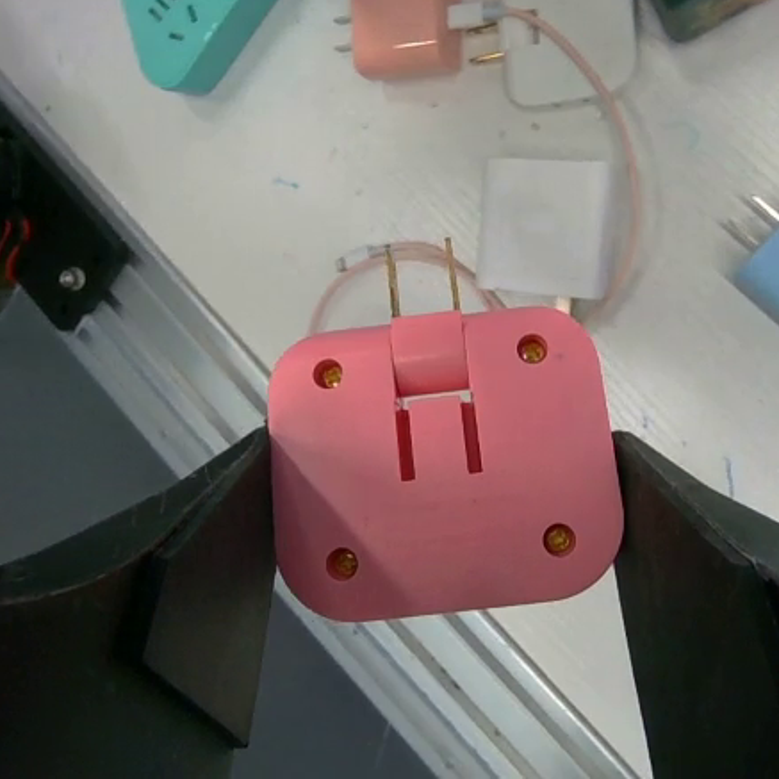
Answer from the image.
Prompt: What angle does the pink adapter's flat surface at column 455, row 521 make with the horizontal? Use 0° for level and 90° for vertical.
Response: 26°

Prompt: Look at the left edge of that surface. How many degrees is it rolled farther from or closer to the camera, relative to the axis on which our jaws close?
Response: farther from the camera by 2°

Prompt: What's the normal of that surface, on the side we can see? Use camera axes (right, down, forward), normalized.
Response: [-0.13, -0.16, -0.98]

